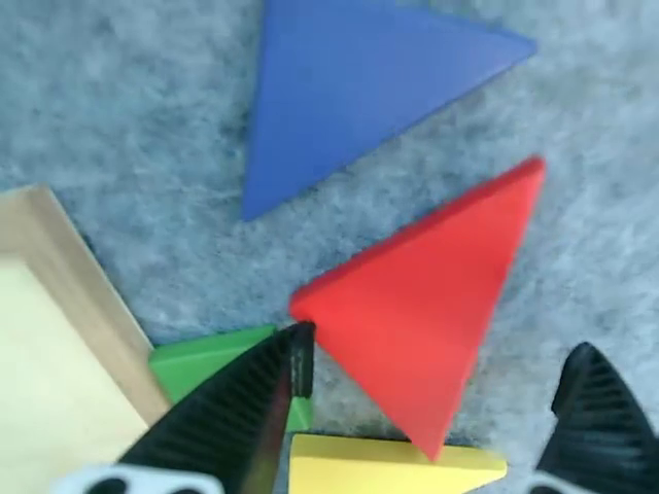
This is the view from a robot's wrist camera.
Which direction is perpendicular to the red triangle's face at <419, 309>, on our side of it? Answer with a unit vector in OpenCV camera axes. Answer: [-0.12, 0.54, -0.84]
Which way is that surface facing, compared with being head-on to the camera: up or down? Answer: down
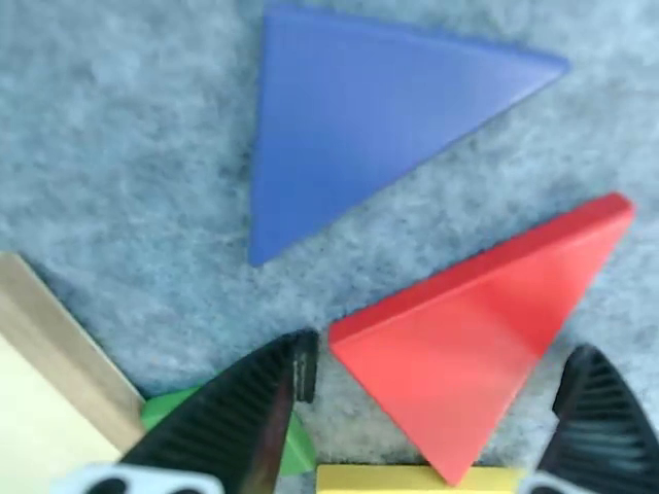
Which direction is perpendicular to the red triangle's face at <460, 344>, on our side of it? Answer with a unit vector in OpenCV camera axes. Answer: [-0.01, 0.58, -0.81]
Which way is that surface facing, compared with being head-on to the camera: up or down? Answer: down
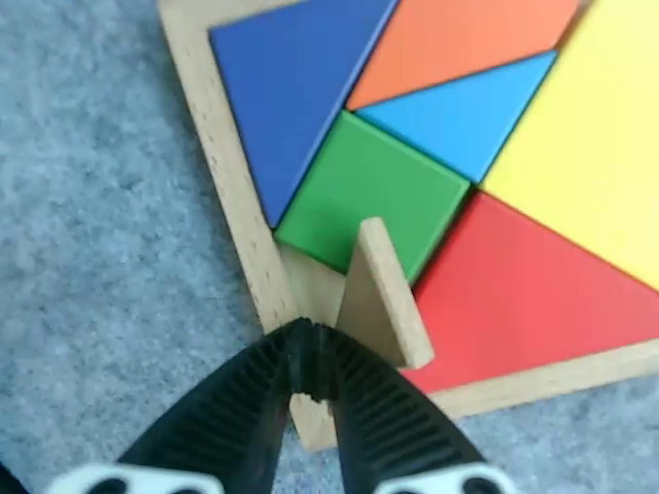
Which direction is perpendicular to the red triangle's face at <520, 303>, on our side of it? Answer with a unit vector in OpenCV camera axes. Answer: [-0.03, 0.23, -0.97]
